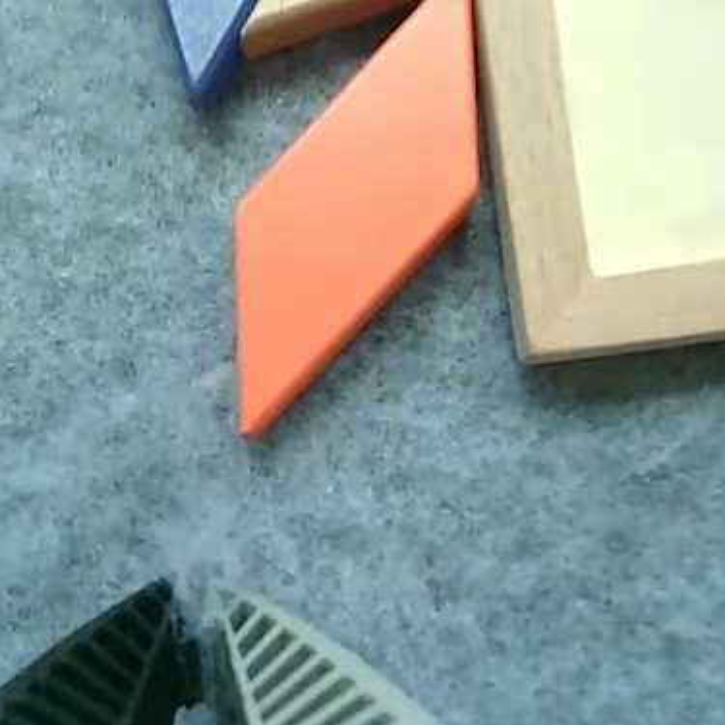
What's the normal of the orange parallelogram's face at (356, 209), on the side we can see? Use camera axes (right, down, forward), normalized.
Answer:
(0.01, -0.18, -0.98)
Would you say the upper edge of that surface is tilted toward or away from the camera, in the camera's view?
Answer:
away
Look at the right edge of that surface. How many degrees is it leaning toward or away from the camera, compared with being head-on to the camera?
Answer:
0°
